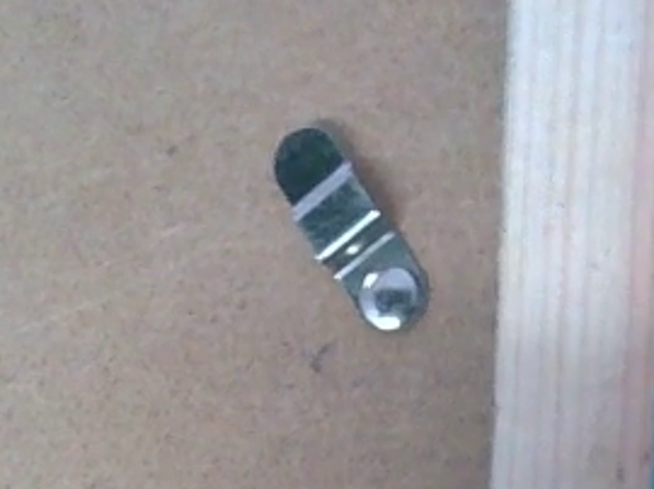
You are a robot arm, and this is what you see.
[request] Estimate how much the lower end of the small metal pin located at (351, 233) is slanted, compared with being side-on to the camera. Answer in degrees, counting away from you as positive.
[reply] -27
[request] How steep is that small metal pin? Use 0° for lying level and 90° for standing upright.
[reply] 3°
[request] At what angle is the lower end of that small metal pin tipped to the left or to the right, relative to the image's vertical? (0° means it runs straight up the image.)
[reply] Right by 34°
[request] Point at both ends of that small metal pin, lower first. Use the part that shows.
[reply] (412, 323) and (286, 136)
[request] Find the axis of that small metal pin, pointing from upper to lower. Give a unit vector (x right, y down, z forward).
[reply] [0.50, 0.74, -0.45]
